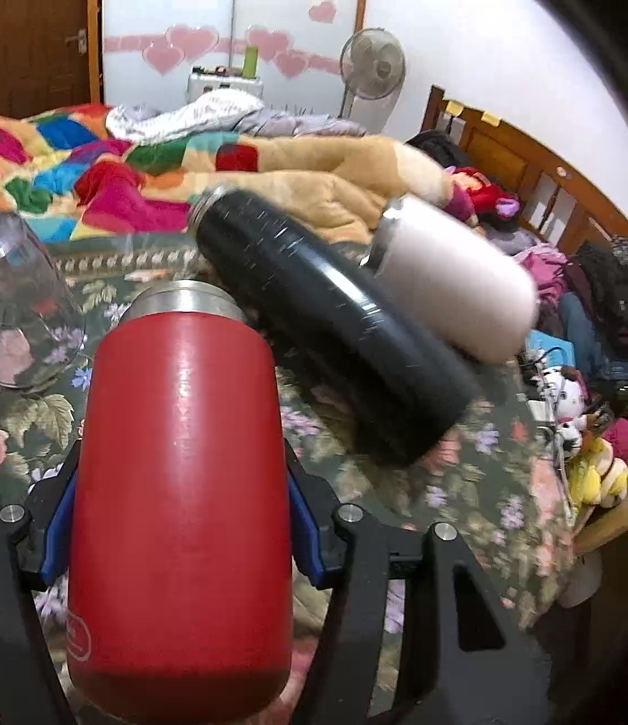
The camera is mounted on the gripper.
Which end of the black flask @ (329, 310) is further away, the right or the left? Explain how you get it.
Ends: right (442, 437); left (198, 200)
Axis, left to right (right, down, forward): [0.66, 0.71, -0.23]
Result: Left.
